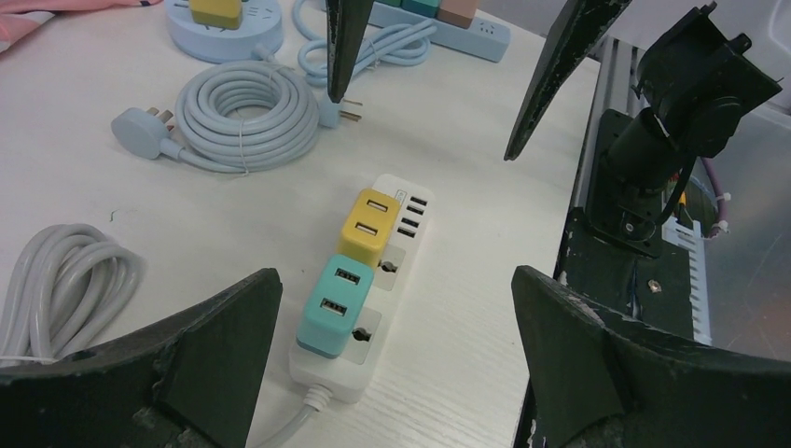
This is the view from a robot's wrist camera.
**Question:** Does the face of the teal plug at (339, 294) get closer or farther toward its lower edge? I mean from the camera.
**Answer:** closer

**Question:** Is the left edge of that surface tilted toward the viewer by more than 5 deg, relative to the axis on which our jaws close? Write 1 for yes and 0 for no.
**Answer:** 1

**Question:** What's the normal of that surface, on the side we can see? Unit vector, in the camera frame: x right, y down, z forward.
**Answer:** [0.23, -0.54, -0.81]

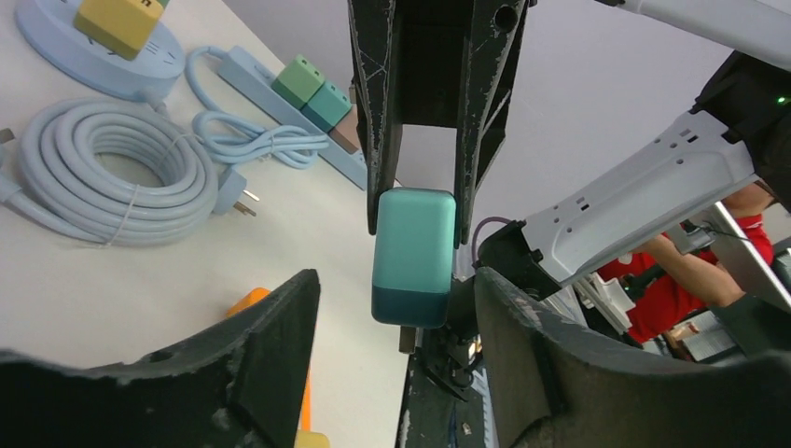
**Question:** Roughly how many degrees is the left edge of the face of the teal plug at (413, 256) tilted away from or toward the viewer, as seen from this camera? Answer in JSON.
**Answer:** {"direction": "away", "degrees": 5}

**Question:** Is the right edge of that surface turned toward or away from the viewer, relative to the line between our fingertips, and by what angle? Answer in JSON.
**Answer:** {"direction": "toward", "degrees": 7}

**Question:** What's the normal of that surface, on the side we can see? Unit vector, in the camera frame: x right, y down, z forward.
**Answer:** [-0.13, 0.05, -0.99]

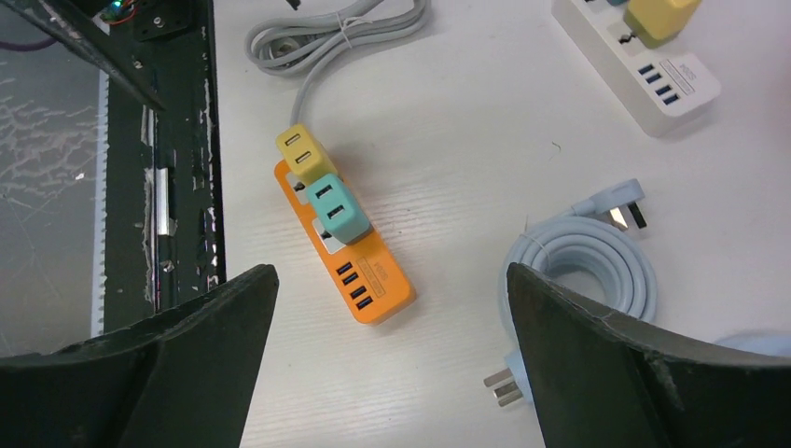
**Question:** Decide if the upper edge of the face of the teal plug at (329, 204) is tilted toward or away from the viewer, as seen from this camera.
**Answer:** away

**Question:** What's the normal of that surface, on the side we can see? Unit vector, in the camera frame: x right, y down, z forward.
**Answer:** [-0.20, -0.26, -0.94]

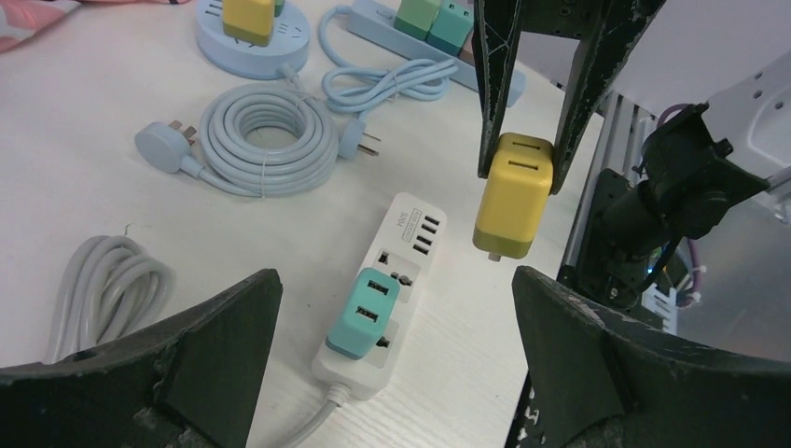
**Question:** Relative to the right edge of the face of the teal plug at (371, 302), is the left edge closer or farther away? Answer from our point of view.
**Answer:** closer

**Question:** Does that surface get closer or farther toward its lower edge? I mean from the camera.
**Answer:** closer

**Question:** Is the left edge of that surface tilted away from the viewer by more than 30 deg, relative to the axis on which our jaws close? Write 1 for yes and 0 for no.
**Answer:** 0

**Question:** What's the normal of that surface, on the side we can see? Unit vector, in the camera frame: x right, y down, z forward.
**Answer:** [0.34, -0.53, -0.78]

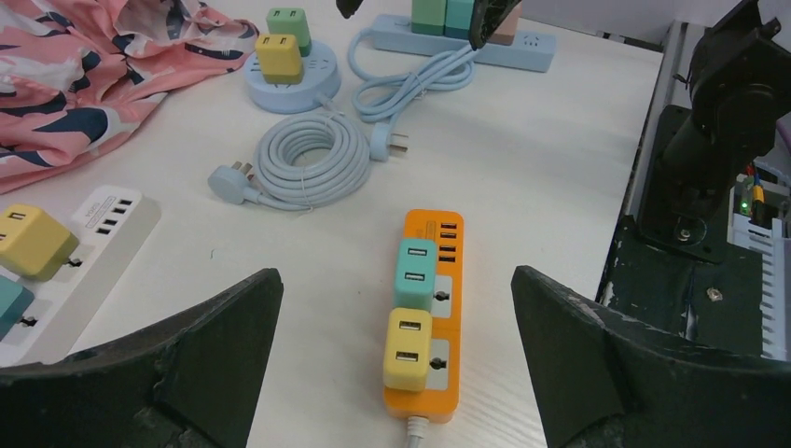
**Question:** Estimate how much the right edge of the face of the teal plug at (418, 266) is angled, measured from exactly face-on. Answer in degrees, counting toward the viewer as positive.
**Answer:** -3

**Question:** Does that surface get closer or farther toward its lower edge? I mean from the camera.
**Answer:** closer

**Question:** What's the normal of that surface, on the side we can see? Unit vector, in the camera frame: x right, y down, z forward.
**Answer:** [0.00, -0.55, -0.83]

